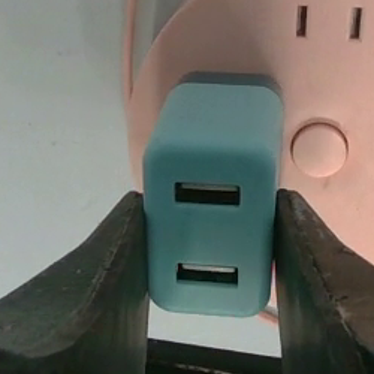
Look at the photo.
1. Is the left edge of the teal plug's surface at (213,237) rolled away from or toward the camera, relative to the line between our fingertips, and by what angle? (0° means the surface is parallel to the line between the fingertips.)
1° away
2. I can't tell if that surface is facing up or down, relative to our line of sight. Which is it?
down
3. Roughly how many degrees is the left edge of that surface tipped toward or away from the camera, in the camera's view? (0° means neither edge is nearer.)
1° away
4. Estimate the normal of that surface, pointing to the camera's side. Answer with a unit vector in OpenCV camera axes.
(-0.06, 0.32, -0.95)
